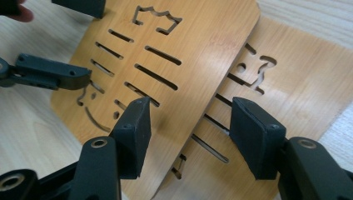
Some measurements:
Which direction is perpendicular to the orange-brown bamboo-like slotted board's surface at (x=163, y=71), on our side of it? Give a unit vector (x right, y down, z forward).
(-0.38, -0.16, -0.91)
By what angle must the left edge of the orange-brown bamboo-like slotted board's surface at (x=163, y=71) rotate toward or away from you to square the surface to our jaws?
Turn it 23° toward me
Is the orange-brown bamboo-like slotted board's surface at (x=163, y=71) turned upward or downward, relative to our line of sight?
Upward
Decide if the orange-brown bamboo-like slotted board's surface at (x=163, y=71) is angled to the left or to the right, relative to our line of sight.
To the left
